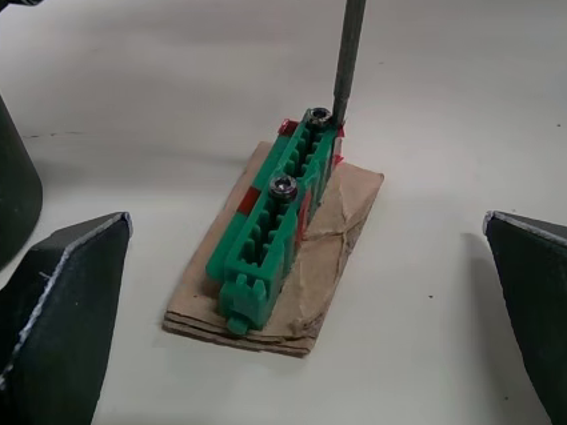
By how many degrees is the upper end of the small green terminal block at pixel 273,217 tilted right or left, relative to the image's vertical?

25° right.

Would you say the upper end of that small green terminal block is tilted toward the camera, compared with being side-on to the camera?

No.

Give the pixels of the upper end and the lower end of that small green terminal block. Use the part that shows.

324,108 and 221,328

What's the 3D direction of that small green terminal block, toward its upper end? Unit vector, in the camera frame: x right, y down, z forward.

x=0.34, y=-0.74, z=0.58

